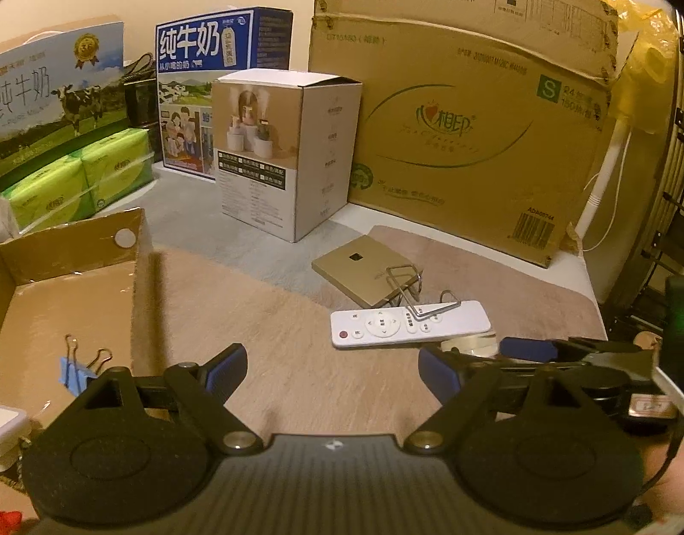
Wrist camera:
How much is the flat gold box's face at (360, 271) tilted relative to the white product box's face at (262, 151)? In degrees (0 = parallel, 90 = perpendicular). 88°
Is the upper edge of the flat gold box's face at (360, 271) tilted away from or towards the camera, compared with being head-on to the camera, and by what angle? 50° away
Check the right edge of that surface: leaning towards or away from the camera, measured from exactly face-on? away
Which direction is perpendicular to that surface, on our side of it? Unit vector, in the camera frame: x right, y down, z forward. (0.07, -0.77, -0.64)
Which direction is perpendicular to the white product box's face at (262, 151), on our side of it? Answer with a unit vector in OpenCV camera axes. (-0.47, 0.51, -0.72)
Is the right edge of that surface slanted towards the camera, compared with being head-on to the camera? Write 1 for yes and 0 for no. 1
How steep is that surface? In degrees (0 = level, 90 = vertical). 89°
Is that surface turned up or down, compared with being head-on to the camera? down
